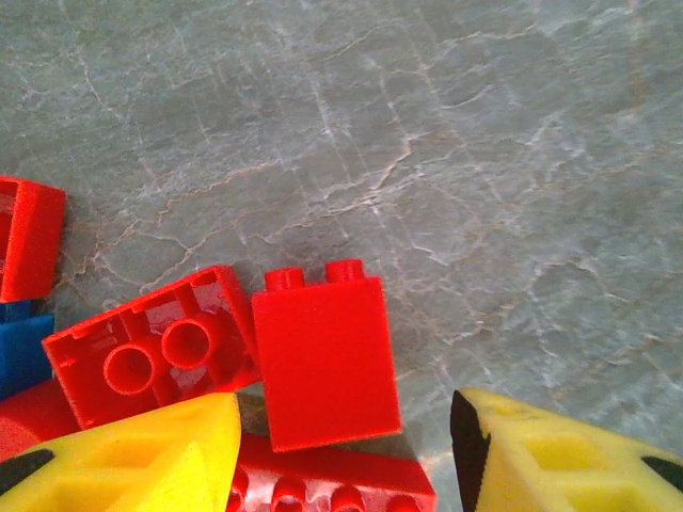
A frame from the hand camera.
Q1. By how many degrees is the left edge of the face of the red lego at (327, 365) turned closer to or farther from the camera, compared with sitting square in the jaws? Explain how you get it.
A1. Normal (right, down, forward): x=0.07, y=0.00, z=-1.00
Line between the fingertips: x=1.00, y=-0.02, z=-0.01
Result: 5° closer

